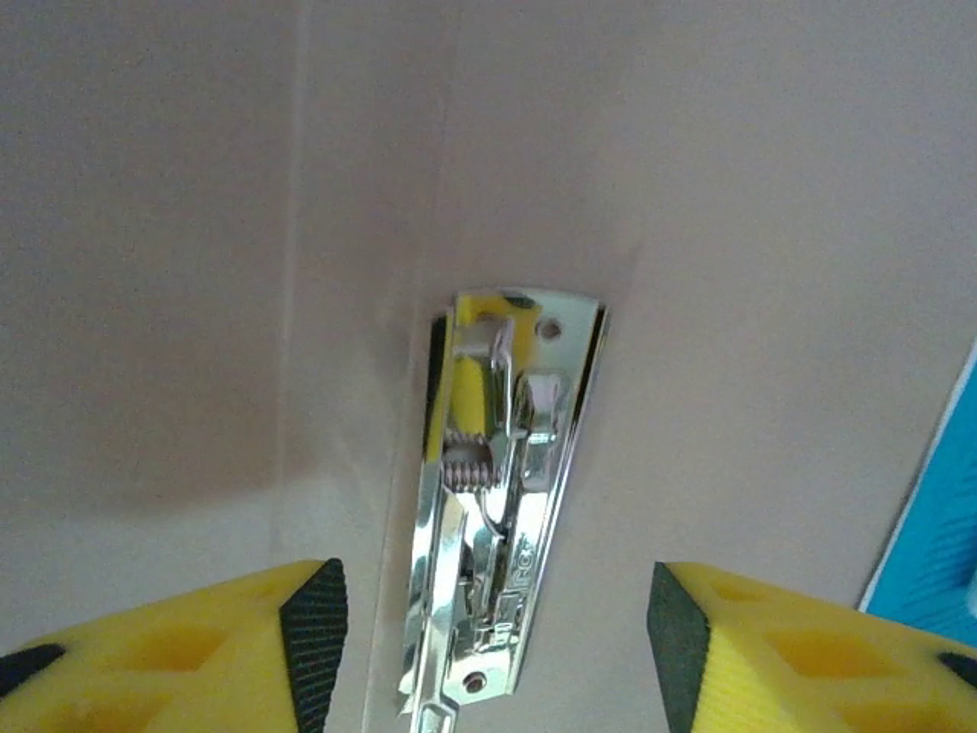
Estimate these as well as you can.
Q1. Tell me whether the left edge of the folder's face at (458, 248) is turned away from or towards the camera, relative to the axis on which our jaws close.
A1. towards the camera

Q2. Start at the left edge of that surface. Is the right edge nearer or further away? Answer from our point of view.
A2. further away

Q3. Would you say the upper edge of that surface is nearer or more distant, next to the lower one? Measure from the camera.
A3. nearer

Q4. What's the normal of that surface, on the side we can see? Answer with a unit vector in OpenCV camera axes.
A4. x=0.38, y=0.40, z=-0.83

